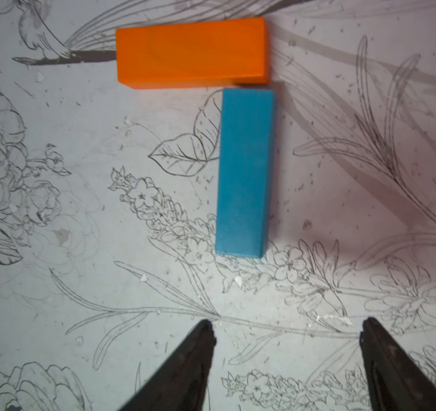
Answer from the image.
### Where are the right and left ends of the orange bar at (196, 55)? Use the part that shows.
(269, 50) and (111, 62)

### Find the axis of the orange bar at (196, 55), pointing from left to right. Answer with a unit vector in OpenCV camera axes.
(0.91, 0.01, -0.41)

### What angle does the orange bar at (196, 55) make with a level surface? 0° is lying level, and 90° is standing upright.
0 deg

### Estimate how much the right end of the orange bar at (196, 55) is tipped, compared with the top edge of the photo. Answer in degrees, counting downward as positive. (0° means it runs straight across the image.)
-5

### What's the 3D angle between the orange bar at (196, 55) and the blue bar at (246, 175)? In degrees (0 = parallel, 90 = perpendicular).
85 deg

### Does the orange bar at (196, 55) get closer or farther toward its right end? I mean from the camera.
closer

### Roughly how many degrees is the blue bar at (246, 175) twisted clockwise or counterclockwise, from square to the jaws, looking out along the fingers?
CW by 5 deg

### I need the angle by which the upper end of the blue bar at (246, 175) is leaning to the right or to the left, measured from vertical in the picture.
right by 4 deg

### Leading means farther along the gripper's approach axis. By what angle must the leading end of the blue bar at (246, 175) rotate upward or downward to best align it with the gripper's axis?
turn it down by 69 deg

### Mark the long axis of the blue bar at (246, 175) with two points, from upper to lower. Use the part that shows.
(251, 87) and (241, 257)

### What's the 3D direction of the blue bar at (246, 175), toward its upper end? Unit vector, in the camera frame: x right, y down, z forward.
(0.05, -0.99, -0.14)

